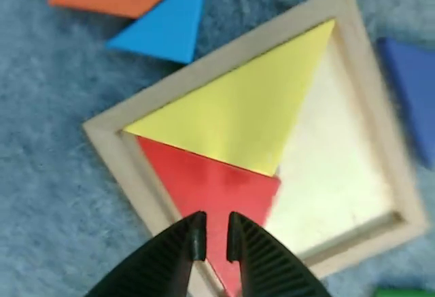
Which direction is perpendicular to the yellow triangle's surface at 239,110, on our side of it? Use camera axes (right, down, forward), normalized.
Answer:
[0.03, 0.26, -0.97]
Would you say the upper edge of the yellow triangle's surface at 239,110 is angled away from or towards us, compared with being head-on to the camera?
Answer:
towards us
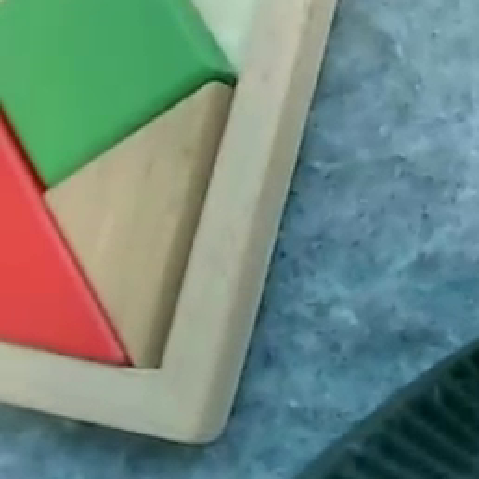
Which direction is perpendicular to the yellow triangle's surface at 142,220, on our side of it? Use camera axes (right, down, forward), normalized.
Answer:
[-0.41, -0.06, -0.91]
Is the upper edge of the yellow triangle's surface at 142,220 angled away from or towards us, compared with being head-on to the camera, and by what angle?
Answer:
away from us by 6 degrees
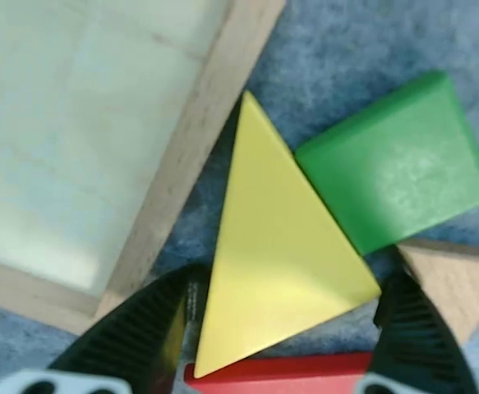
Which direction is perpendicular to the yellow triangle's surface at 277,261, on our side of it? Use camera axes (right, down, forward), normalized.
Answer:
[0.02, 0.44, -0.90]
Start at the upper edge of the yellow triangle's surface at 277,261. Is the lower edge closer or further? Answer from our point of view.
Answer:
further
